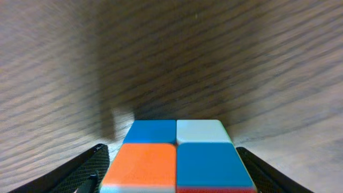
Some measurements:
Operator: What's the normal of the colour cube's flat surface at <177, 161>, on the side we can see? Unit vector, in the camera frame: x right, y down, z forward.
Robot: (-0.02, -0.95, -0.30)
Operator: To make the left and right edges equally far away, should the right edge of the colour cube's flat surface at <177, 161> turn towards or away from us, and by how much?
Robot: 0°
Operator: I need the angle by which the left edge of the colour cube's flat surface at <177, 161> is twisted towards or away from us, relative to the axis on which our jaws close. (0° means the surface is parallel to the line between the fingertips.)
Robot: 1° away from us
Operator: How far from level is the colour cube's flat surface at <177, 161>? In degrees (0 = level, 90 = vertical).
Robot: 89°
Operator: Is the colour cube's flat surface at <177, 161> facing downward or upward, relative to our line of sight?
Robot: upward
